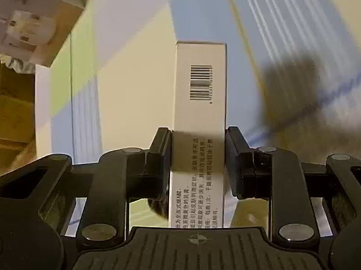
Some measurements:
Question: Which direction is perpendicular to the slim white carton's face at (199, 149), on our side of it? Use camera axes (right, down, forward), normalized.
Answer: x=-0.03, y=-0.16, z=-0.99

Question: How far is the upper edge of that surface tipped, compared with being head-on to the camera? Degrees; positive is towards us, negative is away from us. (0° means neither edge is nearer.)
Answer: -7

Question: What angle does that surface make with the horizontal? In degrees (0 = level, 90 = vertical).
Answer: 45 deg

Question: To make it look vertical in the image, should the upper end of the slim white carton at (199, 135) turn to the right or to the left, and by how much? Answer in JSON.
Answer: {"turn": "left", "degrees": 1}

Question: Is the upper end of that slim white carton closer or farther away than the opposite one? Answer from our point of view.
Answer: farther away

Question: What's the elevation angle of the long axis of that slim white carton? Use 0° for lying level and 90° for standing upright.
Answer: 3 deg

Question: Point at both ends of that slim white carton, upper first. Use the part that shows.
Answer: (200, 41) and (197, 228)

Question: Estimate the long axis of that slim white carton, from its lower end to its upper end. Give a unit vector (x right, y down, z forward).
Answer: x=0.03, y=-0.99, z=0.16

